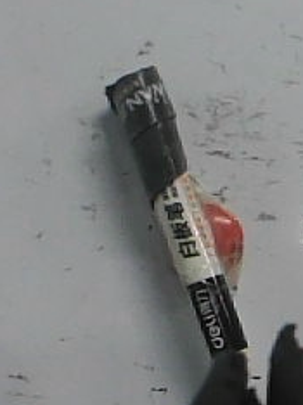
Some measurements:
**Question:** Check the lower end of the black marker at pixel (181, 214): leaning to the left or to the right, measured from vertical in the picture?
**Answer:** Right.

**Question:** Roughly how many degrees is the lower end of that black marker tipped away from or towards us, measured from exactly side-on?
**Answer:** Towards by 4 degrees.

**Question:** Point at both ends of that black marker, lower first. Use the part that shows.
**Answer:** (231, 353) and (130, 73)

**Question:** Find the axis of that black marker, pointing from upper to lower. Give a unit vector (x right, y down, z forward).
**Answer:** (0.33, 0.94, -0.10)

